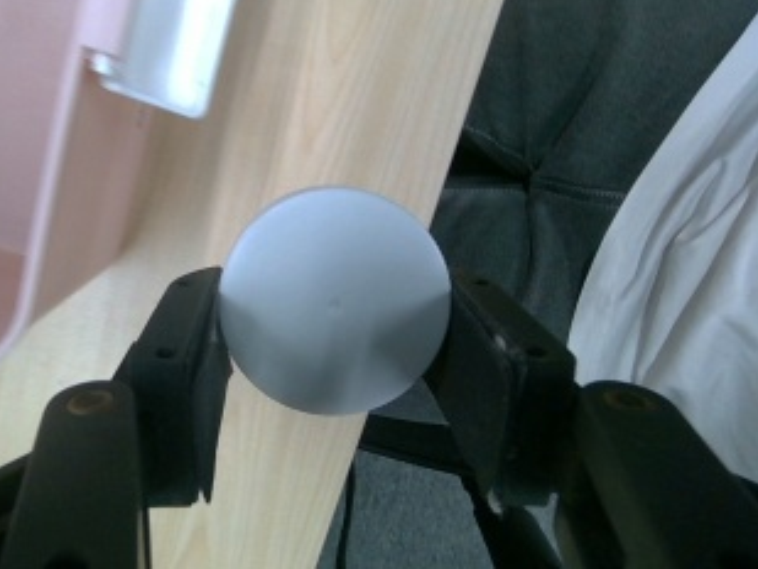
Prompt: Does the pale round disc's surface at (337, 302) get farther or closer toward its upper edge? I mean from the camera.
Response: closer

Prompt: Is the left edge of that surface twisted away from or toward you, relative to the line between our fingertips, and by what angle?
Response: 1° away from me

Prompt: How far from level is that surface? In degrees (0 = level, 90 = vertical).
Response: 6°

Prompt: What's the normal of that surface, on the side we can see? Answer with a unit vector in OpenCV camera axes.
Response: (0.17, 0.17, -0.97)

